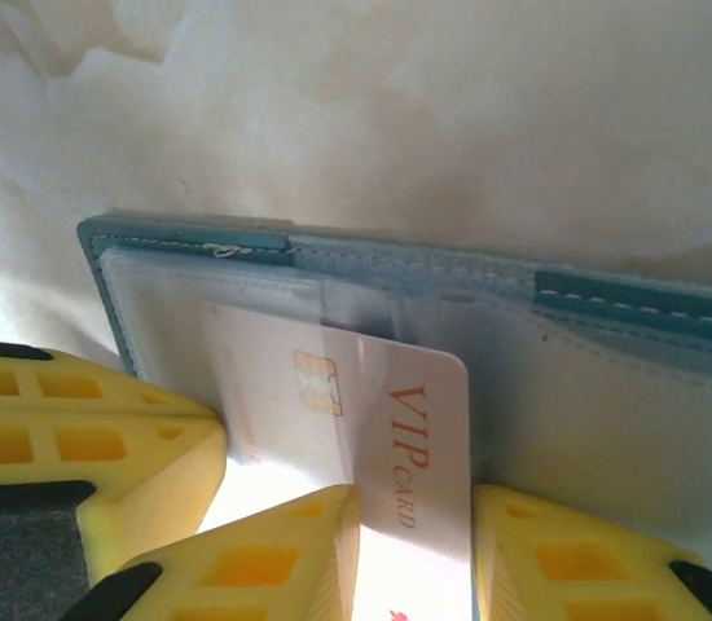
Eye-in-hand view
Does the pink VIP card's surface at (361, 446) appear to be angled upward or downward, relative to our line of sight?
Down
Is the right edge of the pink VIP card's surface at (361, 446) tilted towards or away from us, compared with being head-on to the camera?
Towards
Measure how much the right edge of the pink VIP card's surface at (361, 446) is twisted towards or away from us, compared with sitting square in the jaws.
Towards by 29°
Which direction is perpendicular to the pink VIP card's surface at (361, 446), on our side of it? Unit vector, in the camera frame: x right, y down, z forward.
(-0.57, 0.35, -0.74)
